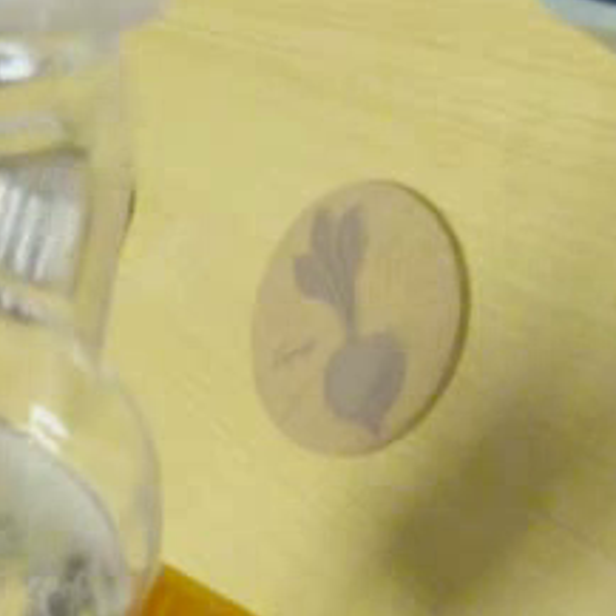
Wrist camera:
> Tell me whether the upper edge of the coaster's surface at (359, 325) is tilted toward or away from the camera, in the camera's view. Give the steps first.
Normal (right, down, forward): (-0.76, -0.16, -0.63)
Result: away
